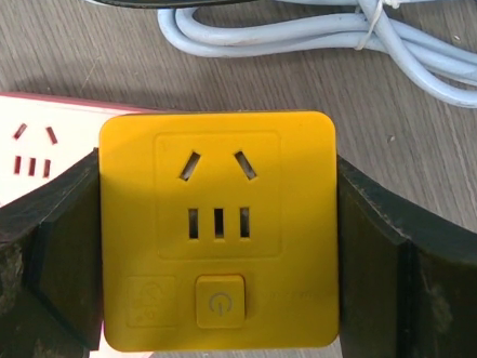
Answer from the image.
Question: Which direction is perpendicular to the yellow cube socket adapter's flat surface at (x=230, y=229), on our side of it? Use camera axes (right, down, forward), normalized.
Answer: (0.03, 0.12, -0.99)

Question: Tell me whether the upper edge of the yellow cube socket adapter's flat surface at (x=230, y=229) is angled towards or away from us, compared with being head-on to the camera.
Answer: Towards us

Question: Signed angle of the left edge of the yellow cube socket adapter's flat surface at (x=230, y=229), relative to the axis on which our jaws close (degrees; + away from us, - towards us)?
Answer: 0

